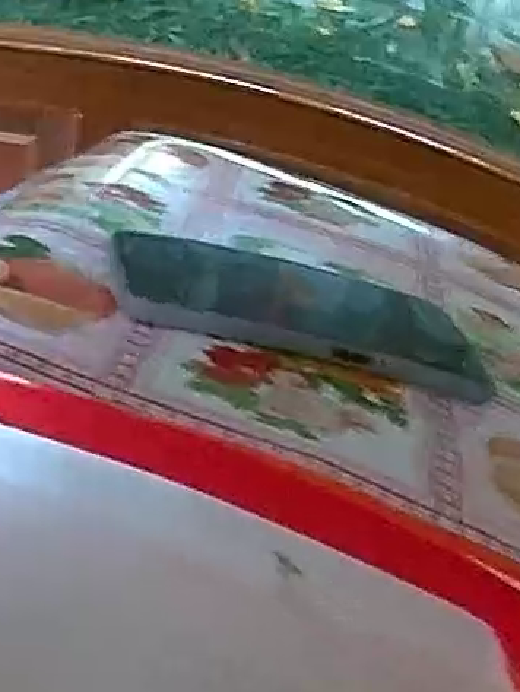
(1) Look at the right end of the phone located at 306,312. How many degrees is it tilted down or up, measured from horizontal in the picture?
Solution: Down by 15°
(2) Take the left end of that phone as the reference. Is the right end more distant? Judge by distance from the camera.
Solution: Yes
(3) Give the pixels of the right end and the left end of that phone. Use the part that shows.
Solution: 497,373 and 109,269
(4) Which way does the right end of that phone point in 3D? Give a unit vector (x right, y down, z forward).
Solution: [0.95, 0.19, 0.25]
